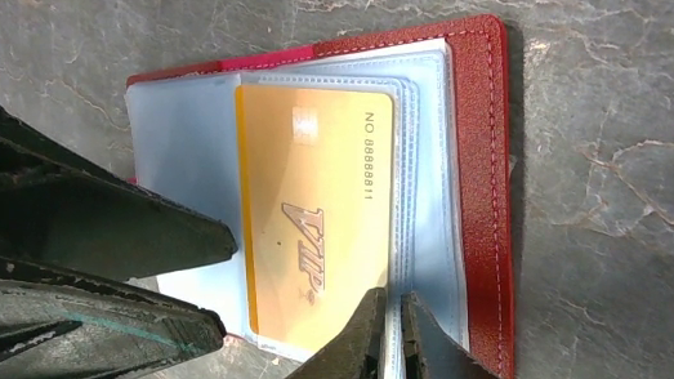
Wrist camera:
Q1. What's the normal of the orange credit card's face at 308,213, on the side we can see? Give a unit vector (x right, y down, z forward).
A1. (-0.60, 0.15, -0.78)

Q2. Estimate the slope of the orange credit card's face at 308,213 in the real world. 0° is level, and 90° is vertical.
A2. 1°

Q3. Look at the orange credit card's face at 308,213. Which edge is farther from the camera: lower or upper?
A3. Lower

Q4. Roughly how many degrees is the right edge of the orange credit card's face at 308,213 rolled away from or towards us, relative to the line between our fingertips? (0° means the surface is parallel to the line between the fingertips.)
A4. 31° towards

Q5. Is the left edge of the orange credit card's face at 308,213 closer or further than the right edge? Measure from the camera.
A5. Further

